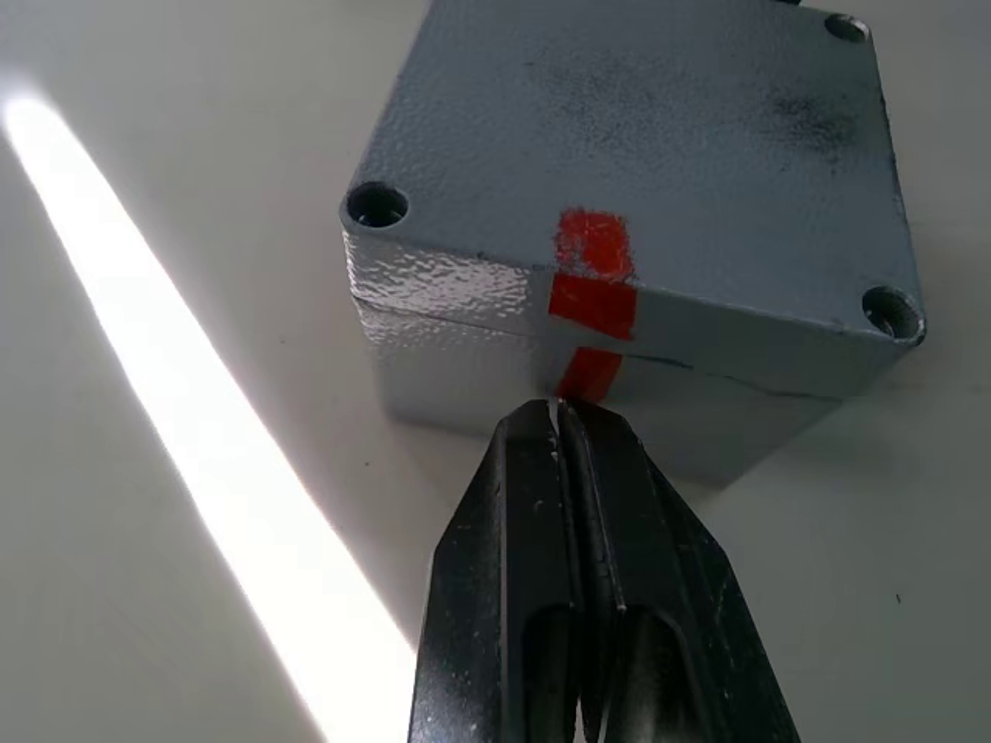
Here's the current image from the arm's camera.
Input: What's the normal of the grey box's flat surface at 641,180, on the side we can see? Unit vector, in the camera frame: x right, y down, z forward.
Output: [0.09, -0.48, -0.87]
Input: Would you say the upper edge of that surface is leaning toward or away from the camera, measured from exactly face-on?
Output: Away from the camera
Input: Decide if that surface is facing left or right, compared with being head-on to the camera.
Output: Right
